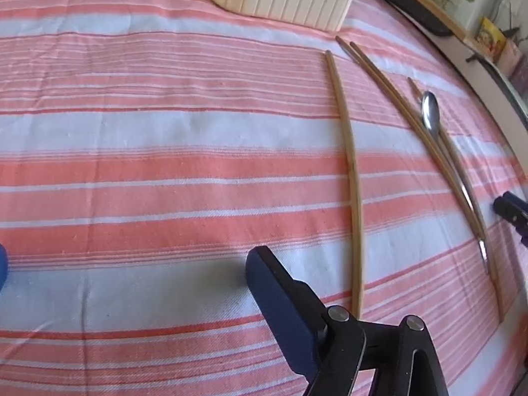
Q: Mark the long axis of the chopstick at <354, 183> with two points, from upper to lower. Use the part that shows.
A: <327, 51> and <354, 319>
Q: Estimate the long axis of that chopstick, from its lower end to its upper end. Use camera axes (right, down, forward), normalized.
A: [0.10, -0.82, 0.57]
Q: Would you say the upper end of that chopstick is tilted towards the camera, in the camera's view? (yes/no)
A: no
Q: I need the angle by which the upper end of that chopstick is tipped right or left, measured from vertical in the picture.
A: left by 6 degrees
